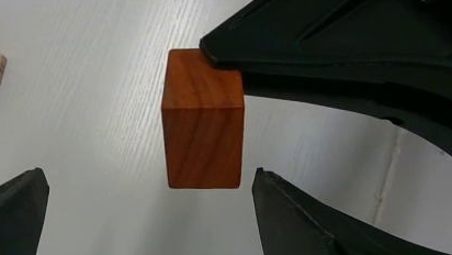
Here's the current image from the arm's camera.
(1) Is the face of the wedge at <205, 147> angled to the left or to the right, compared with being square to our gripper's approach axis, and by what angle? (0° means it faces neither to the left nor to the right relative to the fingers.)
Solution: left by 9 degrees
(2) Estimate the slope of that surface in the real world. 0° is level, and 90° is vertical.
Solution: 46 degrees
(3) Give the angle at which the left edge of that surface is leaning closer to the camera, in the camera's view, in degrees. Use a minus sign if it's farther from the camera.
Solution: -5
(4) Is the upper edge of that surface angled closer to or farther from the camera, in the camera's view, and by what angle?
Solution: closer by 39 degrees
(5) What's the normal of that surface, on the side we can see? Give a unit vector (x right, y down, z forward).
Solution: [-0.03, 0.59, -0.81]
